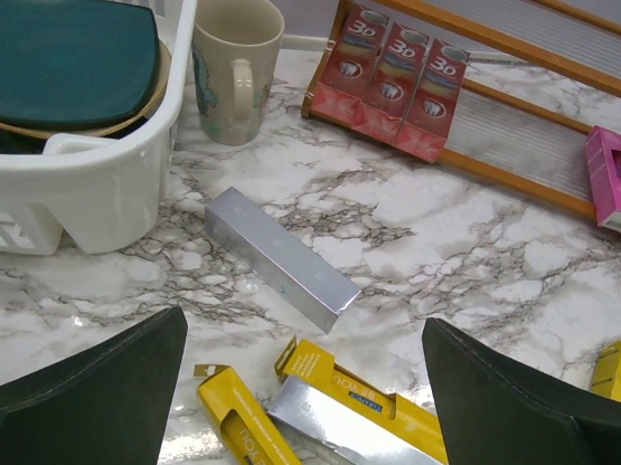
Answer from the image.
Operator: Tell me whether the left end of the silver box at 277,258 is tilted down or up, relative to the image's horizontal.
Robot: up
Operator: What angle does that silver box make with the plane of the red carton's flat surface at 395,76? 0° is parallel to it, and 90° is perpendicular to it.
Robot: 2°
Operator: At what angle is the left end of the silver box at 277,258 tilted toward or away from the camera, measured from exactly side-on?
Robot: 16° away from the camera
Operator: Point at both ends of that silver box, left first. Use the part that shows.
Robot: 209,202 and 343,313
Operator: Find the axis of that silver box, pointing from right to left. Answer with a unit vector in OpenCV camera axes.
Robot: (-0.76, -0.61, 0.24)
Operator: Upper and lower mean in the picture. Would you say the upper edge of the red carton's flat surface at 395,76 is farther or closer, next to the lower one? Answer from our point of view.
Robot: farther
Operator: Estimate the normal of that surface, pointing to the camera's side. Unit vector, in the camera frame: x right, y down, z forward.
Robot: (0.20, -0.53, -0.82)
